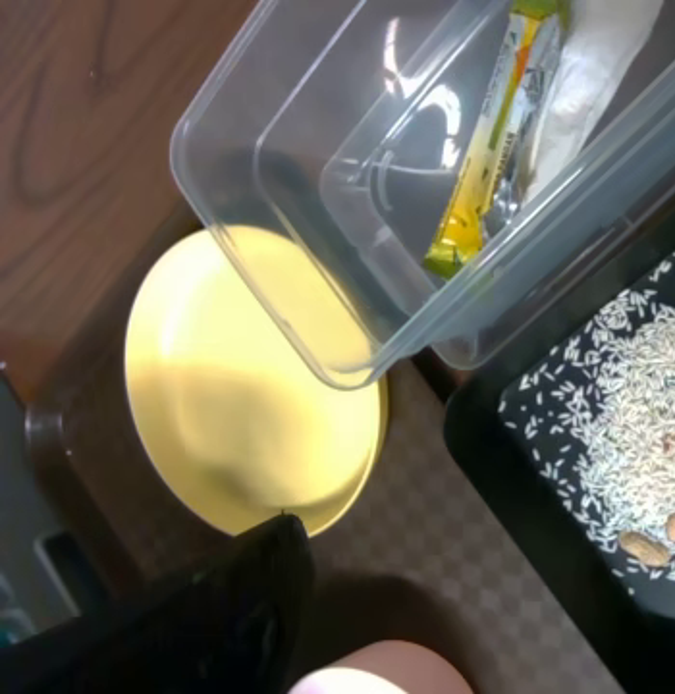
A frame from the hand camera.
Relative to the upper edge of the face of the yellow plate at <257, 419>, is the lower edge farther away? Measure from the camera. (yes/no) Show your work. Normal (right, down, forward): [-0.64, 0.14, -0.76]
Result: yes
